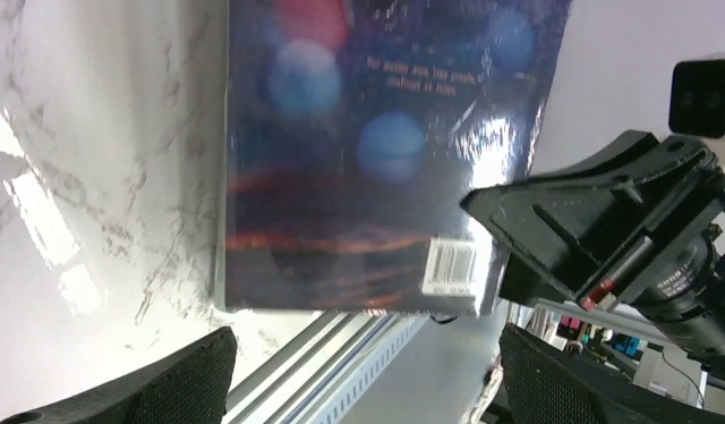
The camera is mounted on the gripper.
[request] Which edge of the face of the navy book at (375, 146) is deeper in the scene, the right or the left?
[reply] right
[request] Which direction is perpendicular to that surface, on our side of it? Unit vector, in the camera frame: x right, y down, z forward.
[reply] x=0.23, y=0.24, z=-0.94
